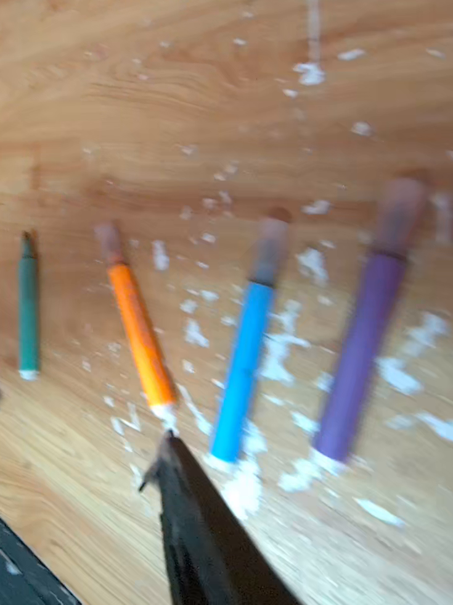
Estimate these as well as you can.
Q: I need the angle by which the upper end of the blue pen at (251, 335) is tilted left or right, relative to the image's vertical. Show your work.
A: Ends: upper (276, 217); lower (223, 461)
Result: 12° right
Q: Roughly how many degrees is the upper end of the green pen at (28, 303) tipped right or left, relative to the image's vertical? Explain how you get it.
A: Ends: upper (27, 231); lower (29, 380)
Result: 1° left
